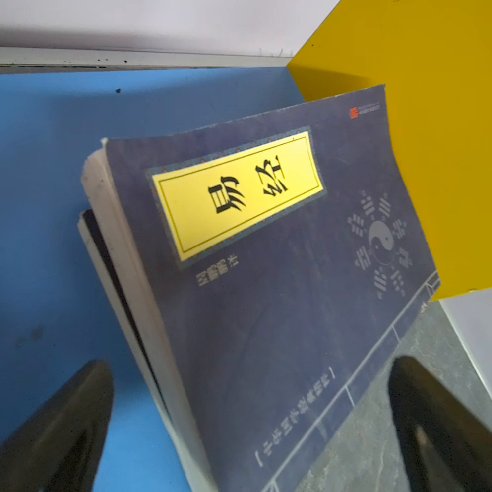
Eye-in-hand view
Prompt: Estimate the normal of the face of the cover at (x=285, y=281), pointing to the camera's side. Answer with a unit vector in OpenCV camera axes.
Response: x=0.56, y=-0.11, z=-0.82

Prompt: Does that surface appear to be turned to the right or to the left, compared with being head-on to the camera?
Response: to the right

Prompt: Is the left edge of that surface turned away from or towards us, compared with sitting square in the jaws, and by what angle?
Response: 33° towards us

